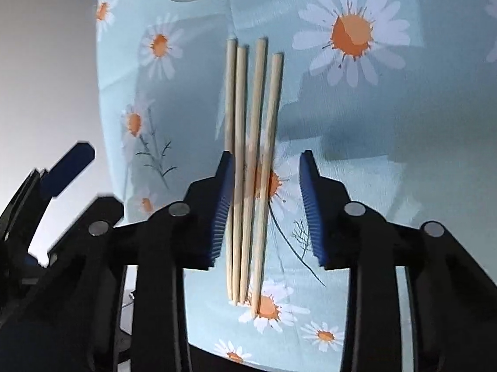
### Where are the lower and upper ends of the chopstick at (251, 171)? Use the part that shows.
(242, 303) and (261, 37)

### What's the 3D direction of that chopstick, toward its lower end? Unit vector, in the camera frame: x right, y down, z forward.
x=-0.07, y=0.93, z=0.35

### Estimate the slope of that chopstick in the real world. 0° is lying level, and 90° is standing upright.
0 degrees

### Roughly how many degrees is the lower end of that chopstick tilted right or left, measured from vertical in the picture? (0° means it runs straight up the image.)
4 degrees left

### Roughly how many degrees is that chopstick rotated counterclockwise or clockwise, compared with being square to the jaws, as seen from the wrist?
5 degrees clockwise

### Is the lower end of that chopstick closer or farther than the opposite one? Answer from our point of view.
Farther

